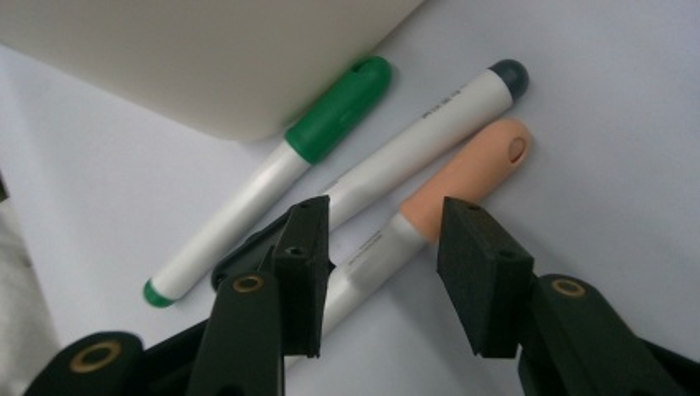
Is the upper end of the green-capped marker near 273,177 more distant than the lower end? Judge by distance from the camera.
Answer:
No
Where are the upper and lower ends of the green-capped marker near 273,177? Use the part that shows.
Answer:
386,62 and 151,304
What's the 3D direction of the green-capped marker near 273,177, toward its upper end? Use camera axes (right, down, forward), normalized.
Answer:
[0.71, -0.70, -0.13]
